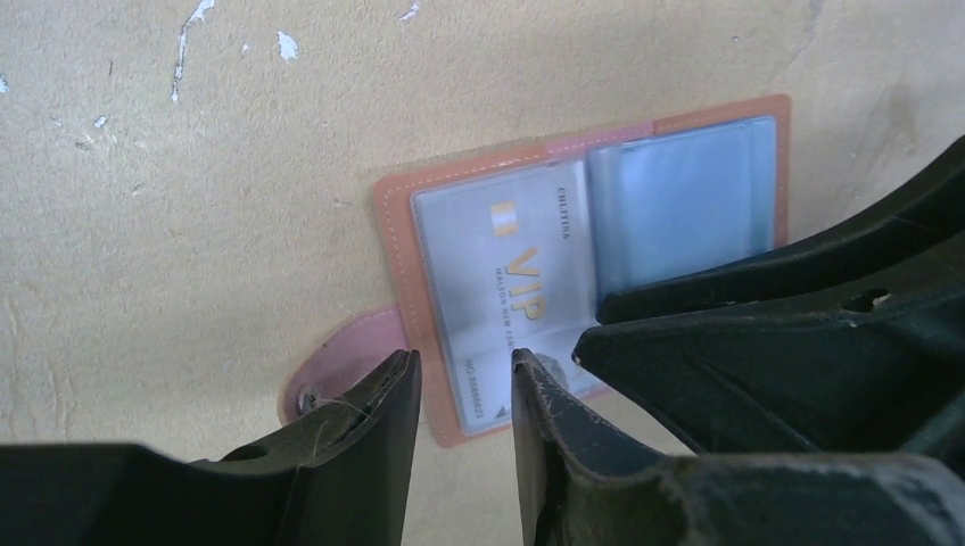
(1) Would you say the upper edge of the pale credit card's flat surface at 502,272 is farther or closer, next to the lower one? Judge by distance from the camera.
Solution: closer
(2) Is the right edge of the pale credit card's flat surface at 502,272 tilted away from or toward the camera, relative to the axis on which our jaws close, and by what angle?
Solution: away by 16°
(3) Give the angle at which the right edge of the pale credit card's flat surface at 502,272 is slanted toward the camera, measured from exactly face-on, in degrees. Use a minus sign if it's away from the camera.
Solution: -18
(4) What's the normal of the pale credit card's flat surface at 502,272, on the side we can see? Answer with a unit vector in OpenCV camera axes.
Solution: [0.26, 0.27, -0.93]
